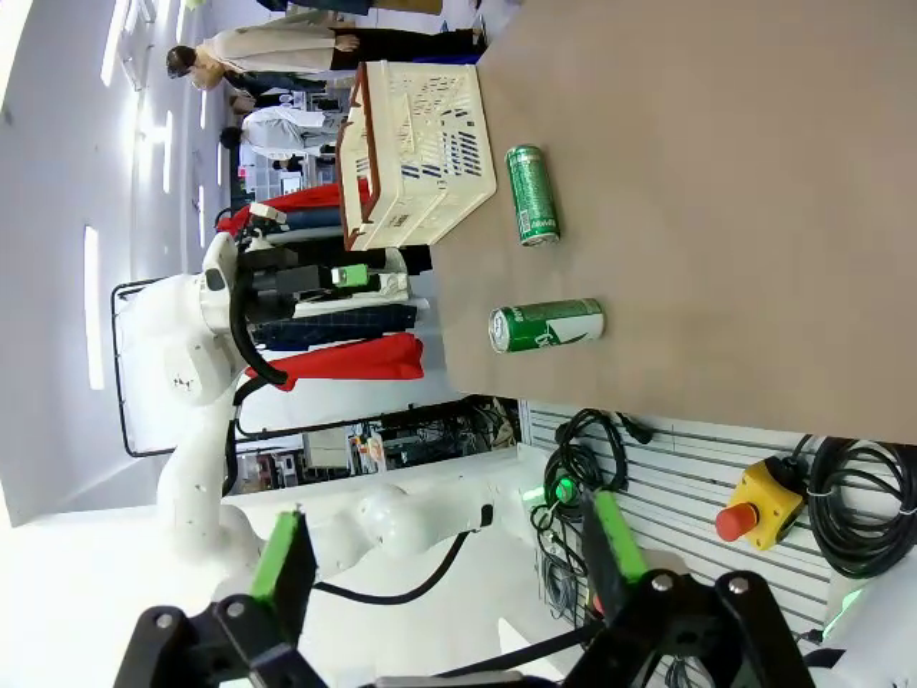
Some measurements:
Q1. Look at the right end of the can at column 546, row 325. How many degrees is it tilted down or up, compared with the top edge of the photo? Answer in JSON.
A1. {"direction": "up", "degrees": 7}

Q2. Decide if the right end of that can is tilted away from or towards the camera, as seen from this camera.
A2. Away.

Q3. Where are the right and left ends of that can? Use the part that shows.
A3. column 604, row 318 and column 489, row 332

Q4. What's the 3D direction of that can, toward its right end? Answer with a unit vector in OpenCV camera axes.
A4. (0.95, -0.13, 0.28)

